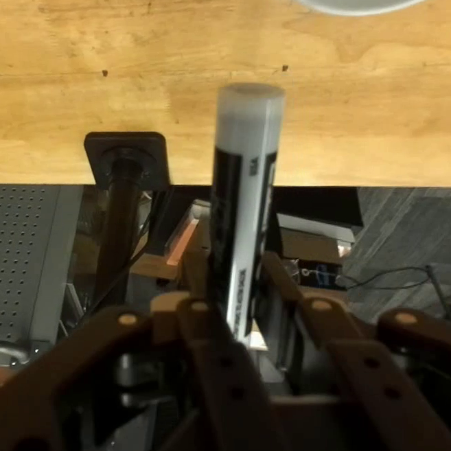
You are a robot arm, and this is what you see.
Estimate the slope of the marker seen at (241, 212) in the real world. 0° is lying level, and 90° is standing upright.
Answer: 31 degrees
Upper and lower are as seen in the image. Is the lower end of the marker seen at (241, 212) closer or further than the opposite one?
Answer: Further
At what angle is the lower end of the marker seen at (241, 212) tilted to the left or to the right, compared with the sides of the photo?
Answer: 6 degrees left
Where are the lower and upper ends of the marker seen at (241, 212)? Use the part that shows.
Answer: (226, 338) and (255, 83)
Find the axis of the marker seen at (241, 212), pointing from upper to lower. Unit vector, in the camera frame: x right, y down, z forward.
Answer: (-0.09, 0.89, 0.45)
